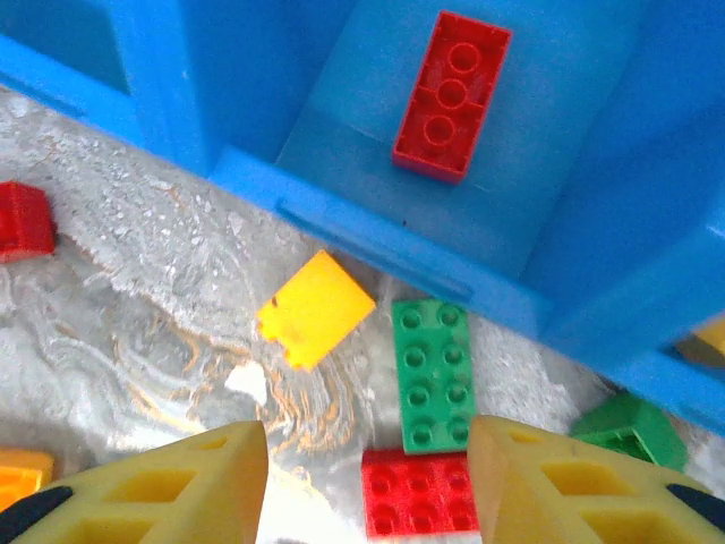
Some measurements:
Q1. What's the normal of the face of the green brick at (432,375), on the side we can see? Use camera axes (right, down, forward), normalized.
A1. [-0.04, -0.03, -1.00]

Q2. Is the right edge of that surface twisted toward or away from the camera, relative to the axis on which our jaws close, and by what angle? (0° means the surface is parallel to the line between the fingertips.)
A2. 2° toward

